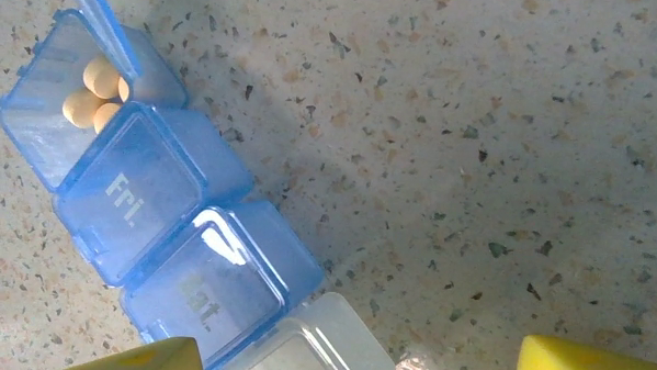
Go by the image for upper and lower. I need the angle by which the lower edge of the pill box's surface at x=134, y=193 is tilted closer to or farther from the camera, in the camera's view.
Farther by 7°.

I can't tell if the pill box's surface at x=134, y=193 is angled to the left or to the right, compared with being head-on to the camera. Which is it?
Left.

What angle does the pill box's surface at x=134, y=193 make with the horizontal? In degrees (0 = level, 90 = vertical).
1°.

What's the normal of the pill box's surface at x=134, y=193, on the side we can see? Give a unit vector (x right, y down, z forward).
[-0.33, 0.07, -0.94]

